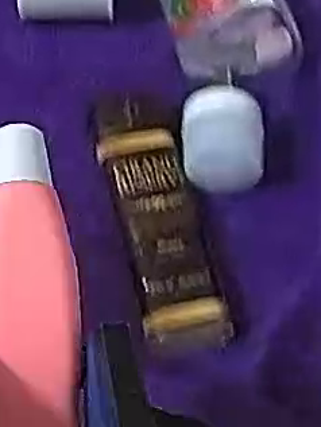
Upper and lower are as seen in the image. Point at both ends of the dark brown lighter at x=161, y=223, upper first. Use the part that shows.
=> x=125, y=95 and x=195, y=352
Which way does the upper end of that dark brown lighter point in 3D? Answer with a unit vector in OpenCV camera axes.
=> [-0.24, -0.84, 0.48]
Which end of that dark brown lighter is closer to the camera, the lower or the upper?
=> Lower.
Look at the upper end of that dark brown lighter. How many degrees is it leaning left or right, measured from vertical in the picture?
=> 15 degrees left.
